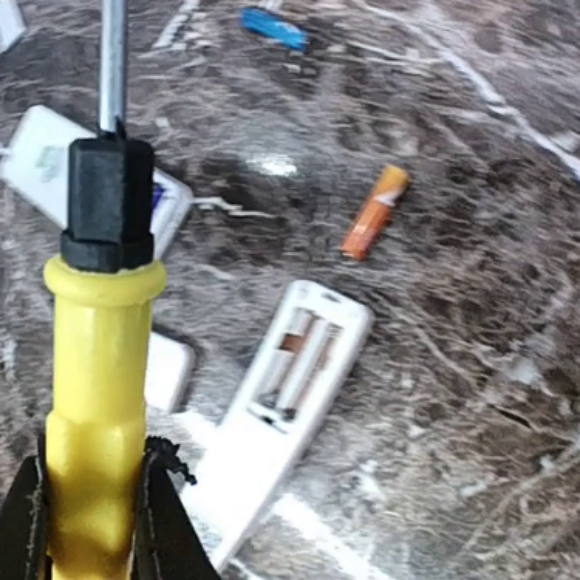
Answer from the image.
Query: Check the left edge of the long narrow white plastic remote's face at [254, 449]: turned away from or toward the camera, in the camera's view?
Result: Away
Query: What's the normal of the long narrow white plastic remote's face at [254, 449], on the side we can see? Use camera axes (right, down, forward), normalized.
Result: x=-0.31, y=-0.12, z=-0.94
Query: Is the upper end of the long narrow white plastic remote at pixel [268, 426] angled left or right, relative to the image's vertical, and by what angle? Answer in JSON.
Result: {"direction": "right", "degrees": 30}
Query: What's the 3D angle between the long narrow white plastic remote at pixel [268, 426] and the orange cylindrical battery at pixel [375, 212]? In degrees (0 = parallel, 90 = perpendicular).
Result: 10 deg
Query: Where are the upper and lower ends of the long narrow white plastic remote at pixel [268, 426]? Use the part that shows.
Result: [336, 292] and [188, 553]
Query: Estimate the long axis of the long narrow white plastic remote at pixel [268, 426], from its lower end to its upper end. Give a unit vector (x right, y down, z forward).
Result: x=0.43, y=-0.90, z=0.02
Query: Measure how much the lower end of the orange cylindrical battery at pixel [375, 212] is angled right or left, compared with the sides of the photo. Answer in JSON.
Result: {"direction": "left", "degrees": 29}
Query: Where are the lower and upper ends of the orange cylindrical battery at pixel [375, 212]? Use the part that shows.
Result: [350, 256] and [400, 168]
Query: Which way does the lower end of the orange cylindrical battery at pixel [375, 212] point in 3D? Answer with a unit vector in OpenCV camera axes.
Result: x=-0.54, y=0.84, z=0.08
